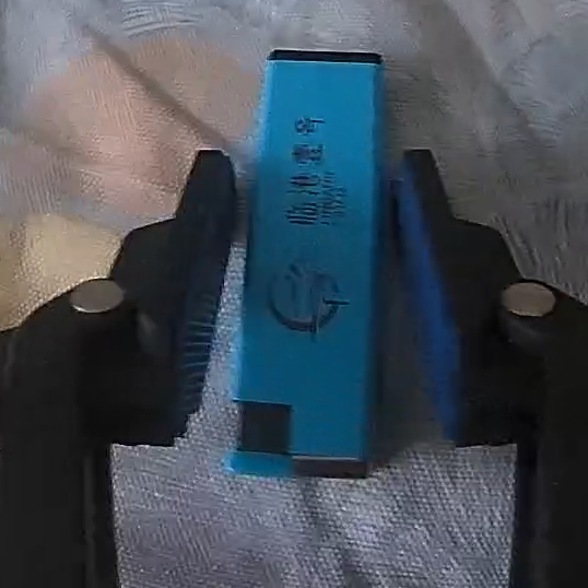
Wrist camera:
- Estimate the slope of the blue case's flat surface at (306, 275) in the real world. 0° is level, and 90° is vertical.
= 3 degrees
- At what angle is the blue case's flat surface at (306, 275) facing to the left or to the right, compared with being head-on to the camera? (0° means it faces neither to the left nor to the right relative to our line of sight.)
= 3 degrees left
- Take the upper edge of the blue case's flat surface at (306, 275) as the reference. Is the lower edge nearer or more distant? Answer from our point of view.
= nearer
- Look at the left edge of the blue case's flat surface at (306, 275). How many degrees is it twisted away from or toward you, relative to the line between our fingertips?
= 4 degrees away
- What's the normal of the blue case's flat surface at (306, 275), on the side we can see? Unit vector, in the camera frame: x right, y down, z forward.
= [-0.07, -0.25, -0.97]
